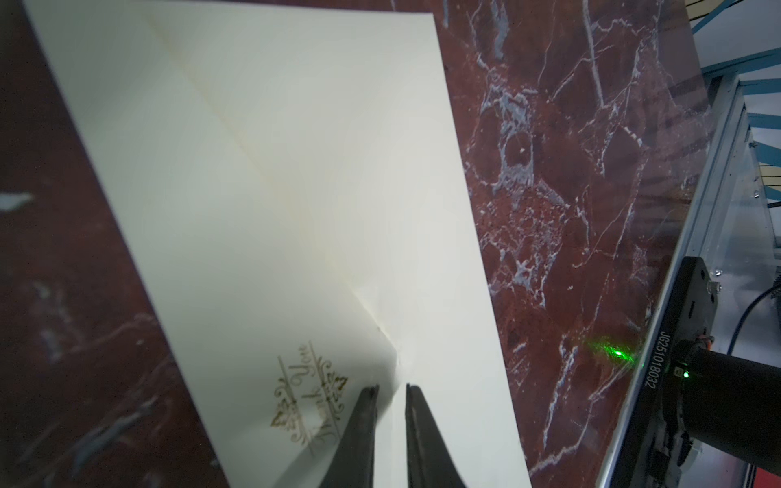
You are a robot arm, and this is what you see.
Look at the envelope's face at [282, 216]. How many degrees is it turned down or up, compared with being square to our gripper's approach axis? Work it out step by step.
Normal (right, down, forward): (0.48, 0.02, -0.88)
Fingers: (0.00, -0.45, 0.89)
Result: Up by 25°
